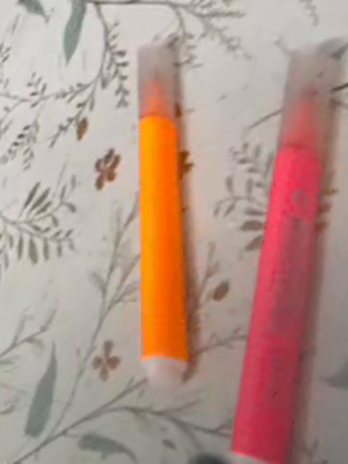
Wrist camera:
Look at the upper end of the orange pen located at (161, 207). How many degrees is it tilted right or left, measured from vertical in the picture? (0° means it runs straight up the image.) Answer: 2° left
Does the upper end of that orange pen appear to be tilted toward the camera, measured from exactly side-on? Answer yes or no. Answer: no
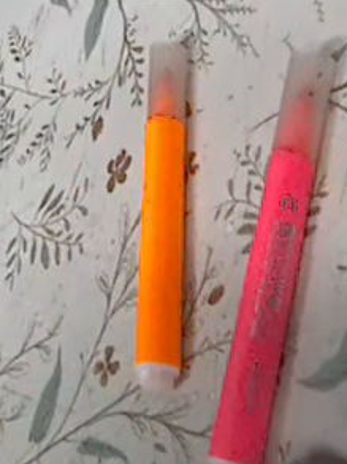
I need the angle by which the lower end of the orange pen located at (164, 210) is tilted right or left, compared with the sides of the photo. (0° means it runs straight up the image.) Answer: 3° left
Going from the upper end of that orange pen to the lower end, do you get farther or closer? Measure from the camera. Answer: closer
